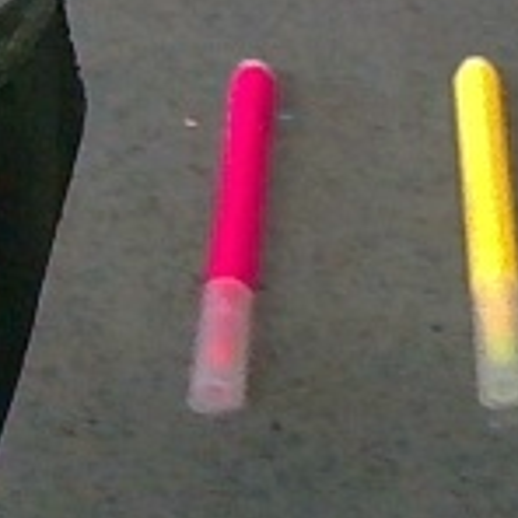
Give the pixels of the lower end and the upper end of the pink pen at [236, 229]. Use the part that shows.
[212, 412] and [258, 61]
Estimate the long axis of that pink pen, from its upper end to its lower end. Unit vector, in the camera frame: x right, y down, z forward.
[-0.06, 0.75, -0.66]
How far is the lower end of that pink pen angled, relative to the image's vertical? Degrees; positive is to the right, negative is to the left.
-7
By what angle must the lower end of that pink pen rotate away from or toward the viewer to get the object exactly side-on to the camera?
turn it away from the viewer by 43 degrees
